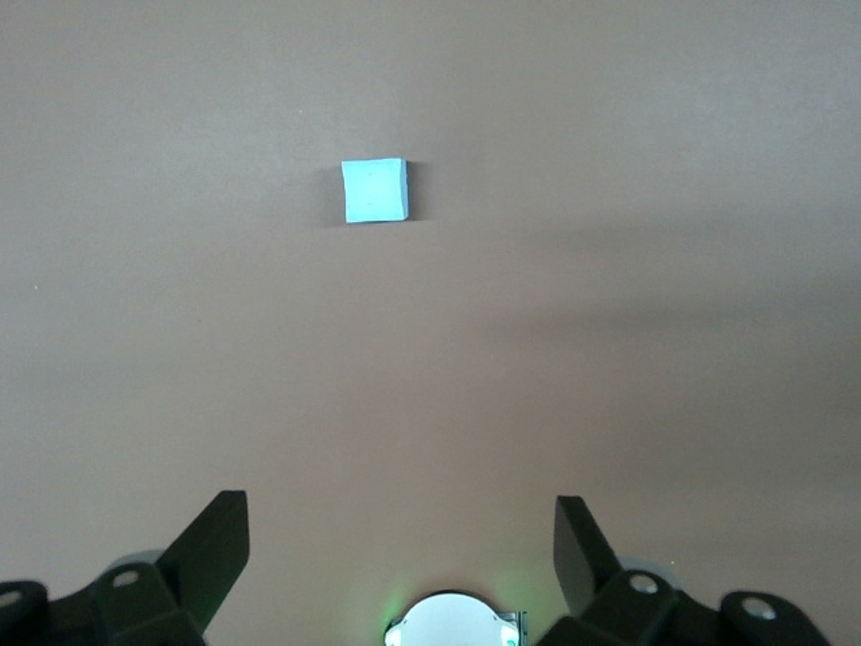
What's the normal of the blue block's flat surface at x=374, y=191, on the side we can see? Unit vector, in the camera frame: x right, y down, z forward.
(-0.04, 0.26, -0.96)
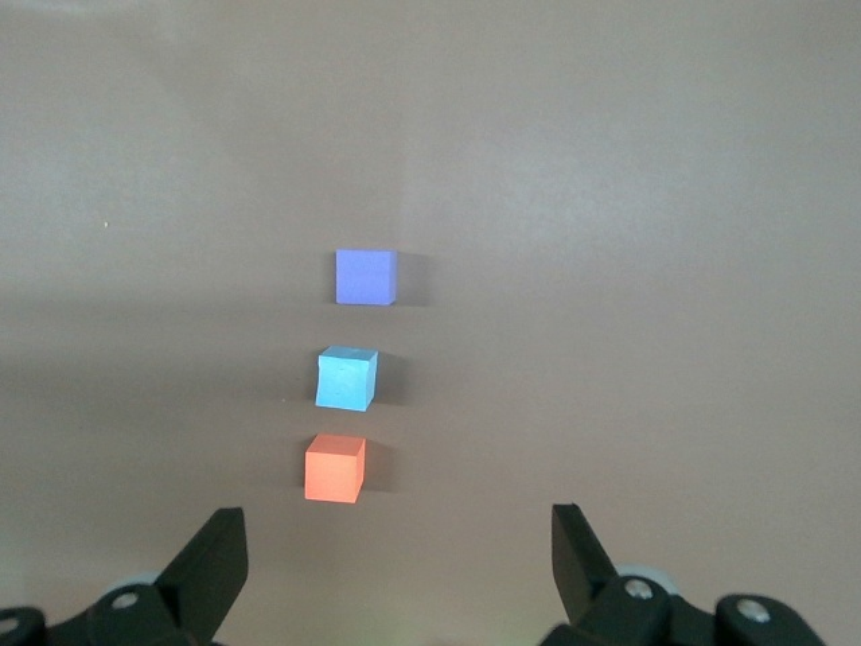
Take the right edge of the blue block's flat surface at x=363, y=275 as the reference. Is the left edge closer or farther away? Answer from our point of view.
farther away
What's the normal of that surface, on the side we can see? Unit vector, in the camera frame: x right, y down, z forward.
(-0.11, 0.13, -0.99)
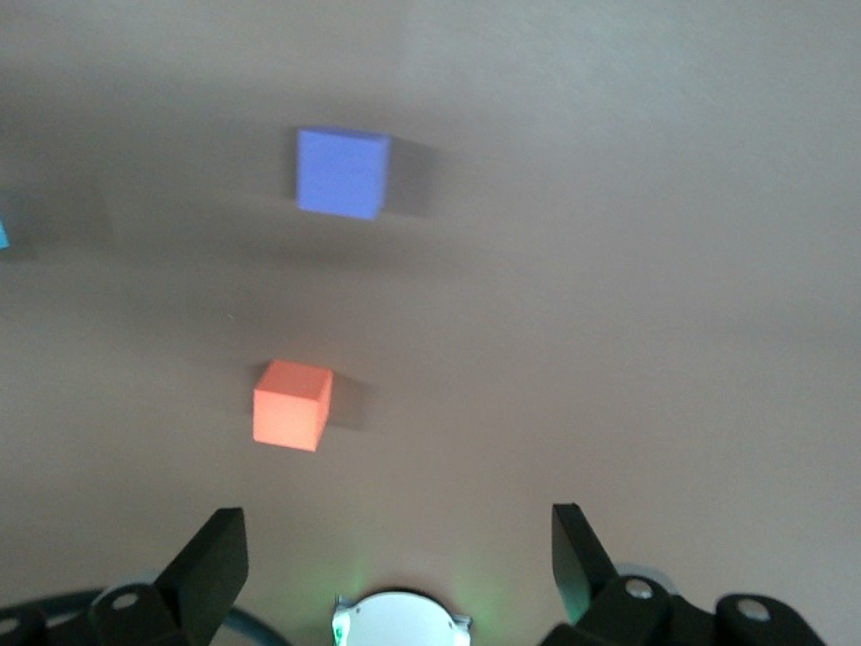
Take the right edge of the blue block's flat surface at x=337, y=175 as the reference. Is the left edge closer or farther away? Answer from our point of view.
farther away
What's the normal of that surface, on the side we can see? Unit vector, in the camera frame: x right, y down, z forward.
(-0.11, 0.38, -0.92)
